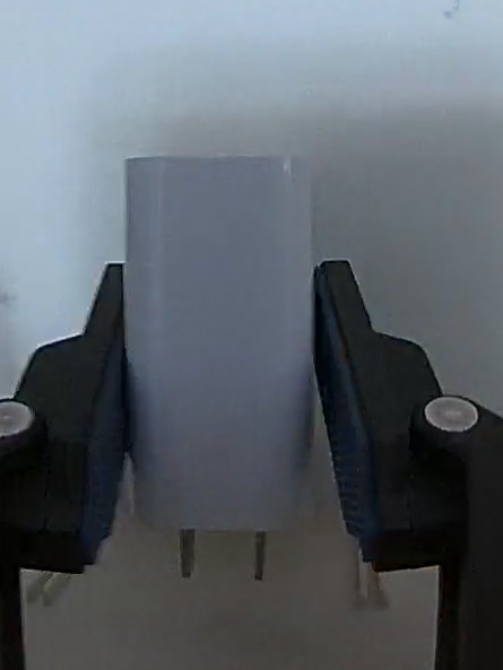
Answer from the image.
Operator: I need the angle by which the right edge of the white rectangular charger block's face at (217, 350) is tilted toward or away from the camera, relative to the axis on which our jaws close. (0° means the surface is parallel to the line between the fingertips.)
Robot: 0°.
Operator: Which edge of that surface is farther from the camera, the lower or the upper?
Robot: Lower.
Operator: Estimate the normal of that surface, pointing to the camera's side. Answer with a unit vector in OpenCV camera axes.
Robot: x=0.03, y=0.21, z=-0.98
